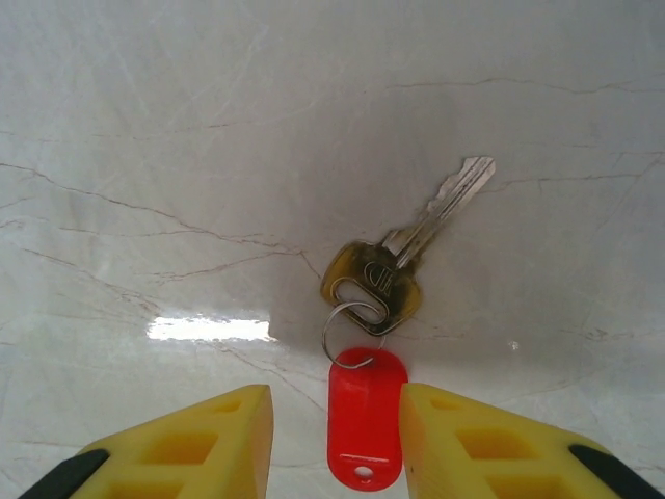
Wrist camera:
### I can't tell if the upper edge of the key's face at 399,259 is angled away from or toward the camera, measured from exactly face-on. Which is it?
Toward the camera.

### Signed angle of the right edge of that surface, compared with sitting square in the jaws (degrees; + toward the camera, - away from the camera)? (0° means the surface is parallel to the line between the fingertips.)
8

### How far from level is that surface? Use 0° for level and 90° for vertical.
1°.

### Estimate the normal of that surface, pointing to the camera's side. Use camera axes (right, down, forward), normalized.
(-0.14, 0.25, -0.96)

